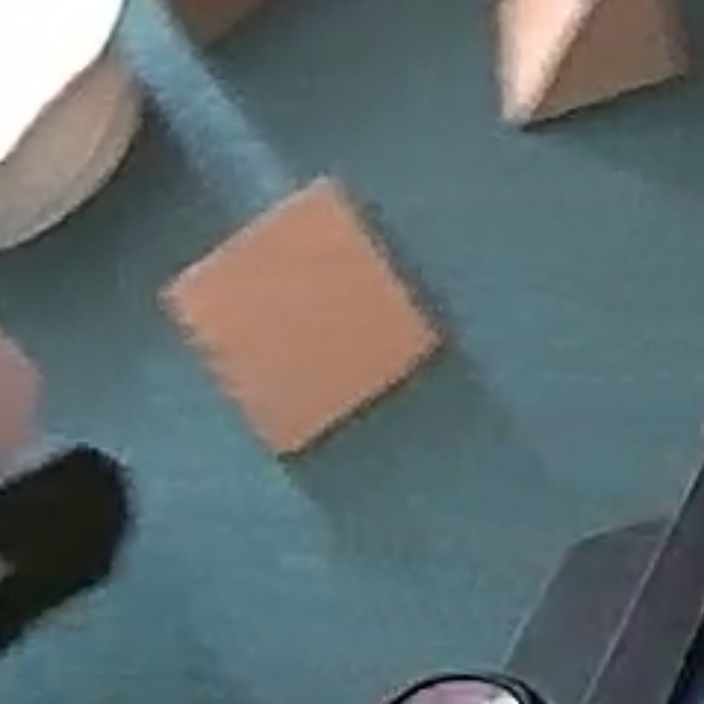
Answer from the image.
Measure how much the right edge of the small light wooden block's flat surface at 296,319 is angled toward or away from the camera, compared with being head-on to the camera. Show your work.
Normal (right, down, forward): (-0.10, 0.03, -0.99)
Result: 7° toward
